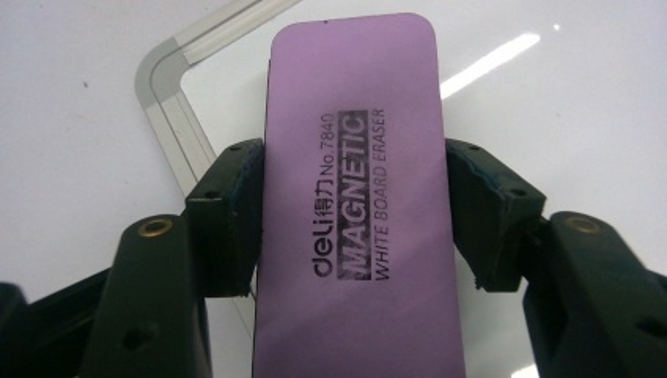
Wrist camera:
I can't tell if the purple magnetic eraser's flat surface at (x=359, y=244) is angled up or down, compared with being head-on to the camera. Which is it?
Up.
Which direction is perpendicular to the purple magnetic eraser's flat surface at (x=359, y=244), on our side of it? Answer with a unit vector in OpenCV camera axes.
x=-0.11, y=-0.31, z=-0.95
